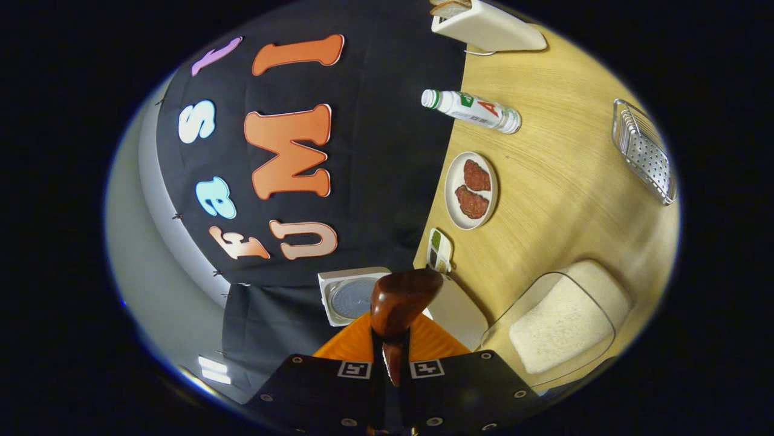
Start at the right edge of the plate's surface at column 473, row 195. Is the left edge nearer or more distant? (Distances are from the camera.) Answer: more distant
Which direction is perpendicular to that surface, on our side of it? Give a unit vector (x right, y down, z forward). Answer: [-0.97, 0.04, -0.23]
